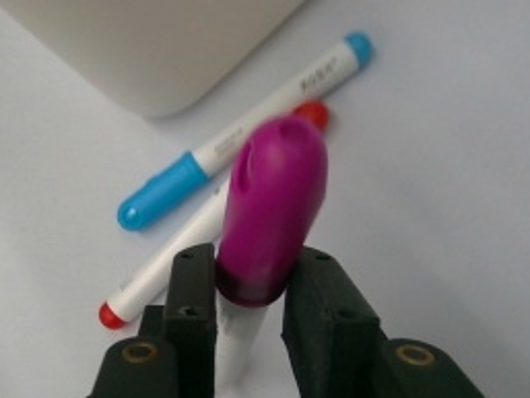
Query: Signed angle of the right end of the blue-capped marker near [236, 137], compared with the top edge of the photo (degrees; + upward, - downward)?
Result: 36
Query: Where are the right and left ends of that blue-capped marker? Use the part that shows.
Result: [368, 40] and [119, 223]
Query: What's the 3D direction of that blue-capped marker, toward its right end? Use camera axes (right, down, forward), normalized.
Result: (0.82, -0.57, -0.01)
